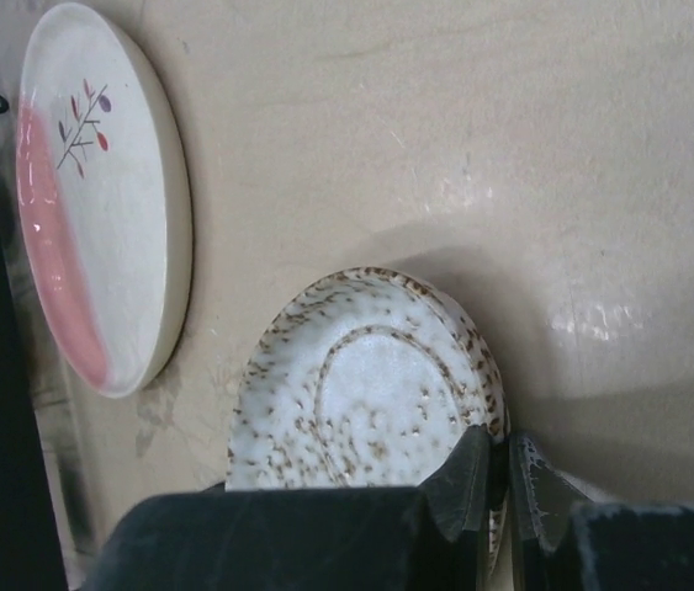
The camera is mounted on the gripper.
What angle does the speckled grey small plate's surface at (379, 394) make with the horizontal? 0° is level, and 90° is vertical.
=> 5°
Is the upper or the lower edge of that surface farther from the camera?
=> the lower edge
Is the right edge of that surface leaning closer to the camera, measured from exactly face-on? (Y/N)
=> Y
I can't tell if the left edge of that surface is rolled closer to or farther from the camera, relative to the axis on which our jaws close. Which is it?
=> farther from the camera
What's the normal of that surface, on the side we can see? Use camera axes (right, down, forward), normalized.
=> (-0.73, 0.13, -0.67)
